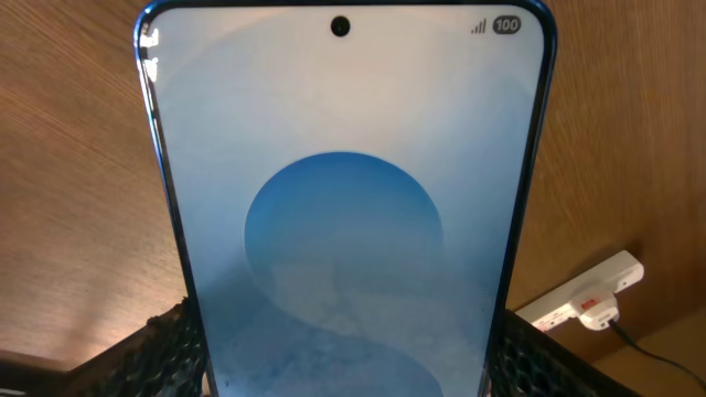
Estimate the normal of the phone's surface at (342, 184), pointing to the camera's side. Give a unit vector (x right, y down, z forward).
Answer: [-0.03, 0.34, -0.94]
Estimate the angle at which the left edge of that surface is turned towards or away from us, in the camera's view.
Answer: Away by 3°.
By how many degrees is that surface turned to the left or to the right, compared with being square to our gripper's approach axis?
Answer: Left by 2°.
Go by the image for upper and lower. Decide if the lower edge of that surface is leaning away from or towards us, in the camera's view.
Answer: Away.
